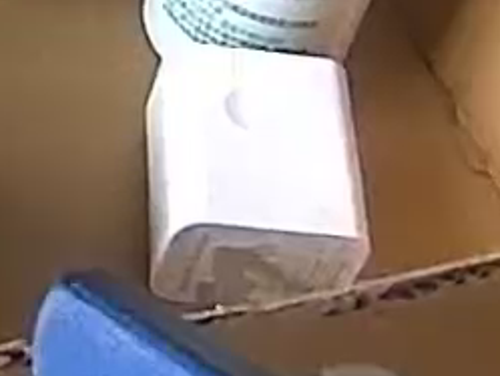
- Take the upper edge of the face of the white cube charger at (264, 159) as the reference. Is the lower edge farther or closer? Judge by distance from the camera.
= closer
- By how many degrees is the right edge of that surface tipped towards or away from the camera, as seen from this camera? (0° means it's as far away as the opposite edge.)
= 12° away from the camera
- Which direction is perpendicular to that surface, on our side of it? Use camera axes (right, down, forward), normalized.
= x=0.14, y=-0.67, z=-0.73
